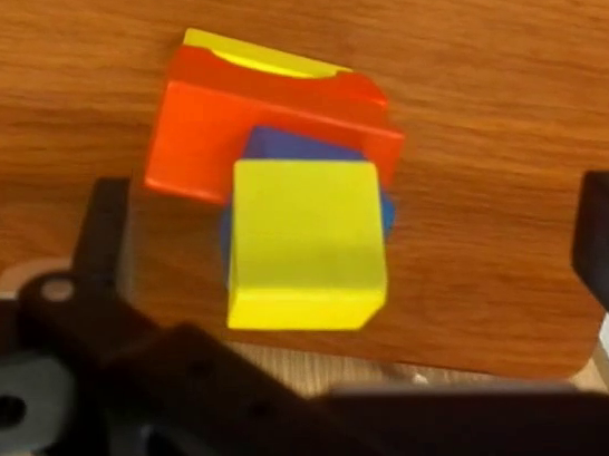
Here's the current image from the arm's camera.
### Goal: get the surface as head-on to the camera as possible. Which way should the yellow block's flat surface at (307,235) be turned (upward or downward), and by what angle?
Turn it 20 deg downward.

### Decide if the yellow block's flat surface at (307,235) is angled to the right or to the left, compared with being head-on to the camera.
To the right.

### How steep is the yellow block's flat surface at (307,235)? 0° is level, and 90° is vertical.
46 deg.

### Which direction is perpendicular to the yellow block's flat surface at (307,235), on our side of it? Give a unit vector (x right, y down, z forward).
[0.13, -0.35, -0.93]

